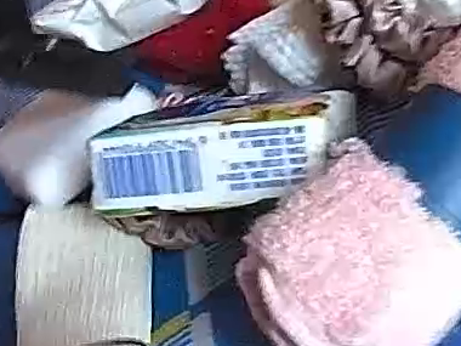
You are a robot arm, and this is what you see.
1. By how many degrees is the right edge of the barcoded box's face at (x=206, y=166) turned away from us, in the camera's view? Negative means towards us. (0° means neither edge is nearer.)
-21
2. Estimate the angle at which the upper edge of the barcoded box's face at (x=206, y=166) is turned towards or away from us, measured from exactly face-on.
Towards by 2 deg
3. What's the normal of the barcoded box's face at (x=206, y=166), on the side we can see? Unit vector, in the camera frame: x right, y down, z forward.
(-0.32, 0.04, -0.95)
